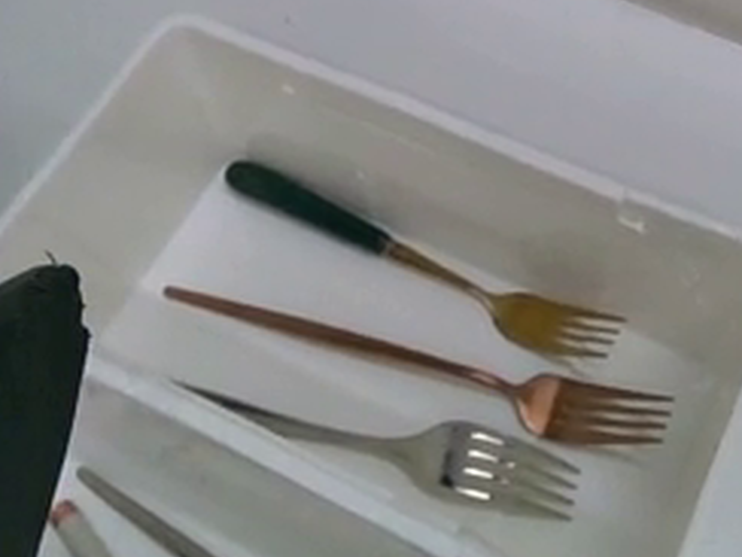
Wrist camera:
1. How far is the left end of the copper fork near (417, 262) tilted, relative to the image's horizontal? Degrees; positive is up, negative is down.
27
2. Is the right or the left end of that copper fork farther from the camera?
left
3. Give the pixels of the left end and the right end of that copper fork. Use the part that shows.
(228, 167) and (606, 357)
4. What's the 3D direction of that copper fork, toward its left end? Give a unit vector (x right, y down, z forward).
(-0.86, -0.44, 0.27)
